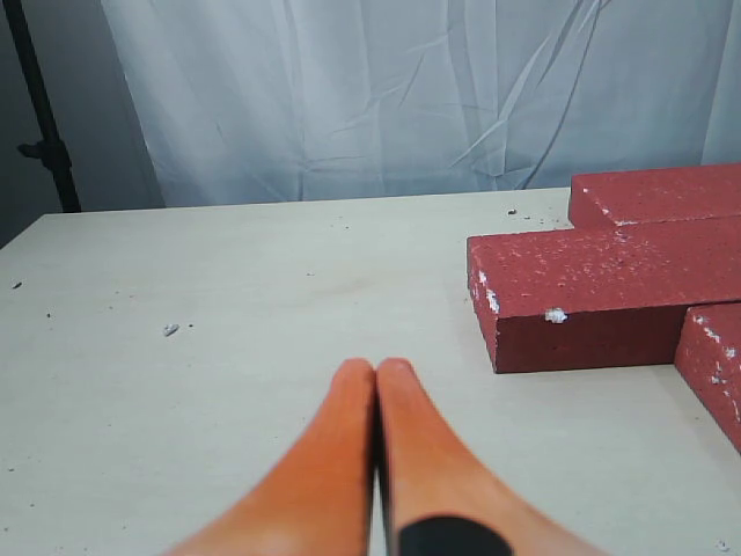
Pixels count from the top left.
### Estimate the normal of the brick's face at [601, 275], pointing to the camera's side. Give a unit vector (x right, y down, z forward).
[-0.07, -0.85, -0.52]

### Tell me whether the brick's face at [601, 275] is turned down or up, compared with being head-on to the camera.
up

